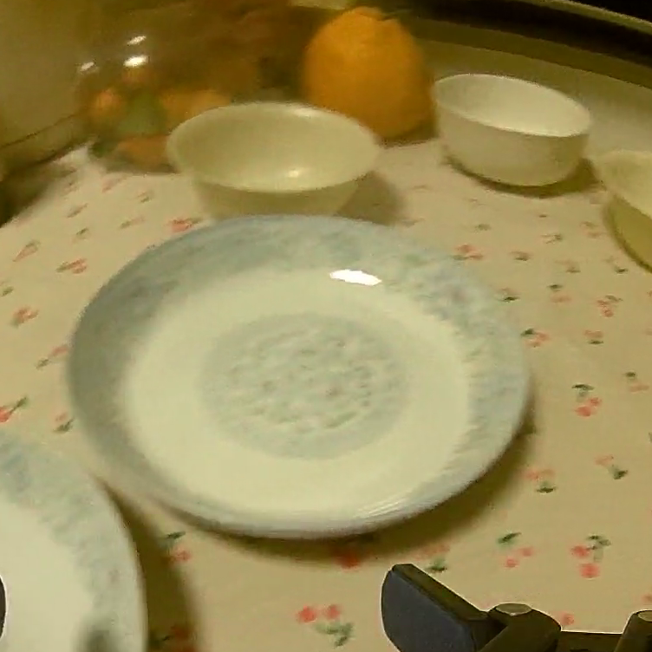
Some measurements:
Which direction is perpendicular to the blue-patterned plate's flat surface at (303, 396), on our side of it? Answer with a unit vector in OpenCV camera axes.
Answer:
(-0.01, -0.76, -0.65)
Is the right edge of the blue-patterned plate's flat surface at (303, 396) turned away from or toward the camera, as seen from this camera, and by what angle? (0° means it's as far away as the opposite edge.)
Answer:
2 deg toward the camera
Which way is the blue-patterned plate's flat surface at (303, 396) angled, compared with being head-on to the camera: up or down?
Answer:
up
